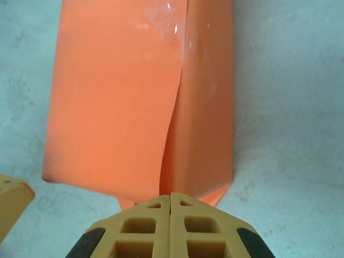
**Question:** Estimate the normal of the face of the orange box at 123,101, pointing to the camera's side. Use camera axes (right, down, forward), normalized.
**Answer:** x=-0.55, y=-0.10, z=-0.83

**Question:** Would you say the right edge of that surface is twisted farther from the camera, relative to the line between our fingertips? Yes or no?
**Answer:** no

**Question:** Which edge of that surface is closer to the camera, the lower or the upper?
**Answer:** lower

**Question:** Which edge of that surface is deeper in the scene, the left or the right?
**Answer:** left

